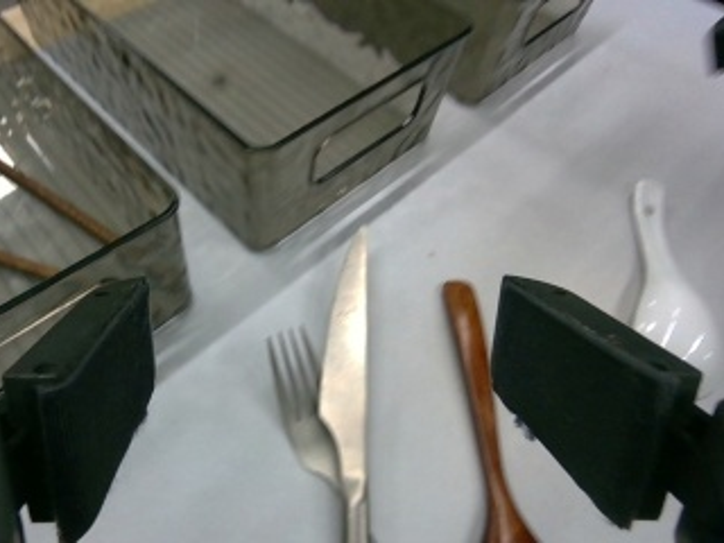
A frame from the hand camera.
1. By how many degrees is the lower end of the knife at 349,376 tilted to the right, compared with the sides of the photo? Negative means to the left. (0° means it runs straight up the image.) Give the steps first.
Ends: lower 348,541; upper 350,229
Result: 0
